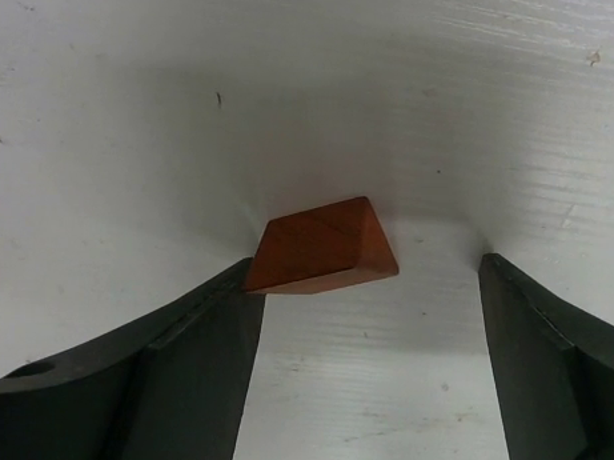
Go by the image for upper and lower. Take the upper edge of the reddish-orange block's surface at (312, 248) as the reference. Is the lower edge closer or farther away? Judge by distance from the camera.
closer

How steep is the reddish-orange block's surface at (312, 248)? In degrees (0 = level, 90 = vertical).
89°

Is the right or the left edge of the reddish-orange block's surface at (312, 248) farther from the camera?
left

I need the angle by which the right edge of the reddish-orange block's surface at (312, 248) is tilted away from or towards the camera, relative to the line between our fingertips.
towards by 17°

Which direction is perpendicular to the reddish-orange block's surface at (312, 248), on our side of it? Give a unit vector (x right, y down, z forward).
x=-0.38, y=-0.77, z=-0.50

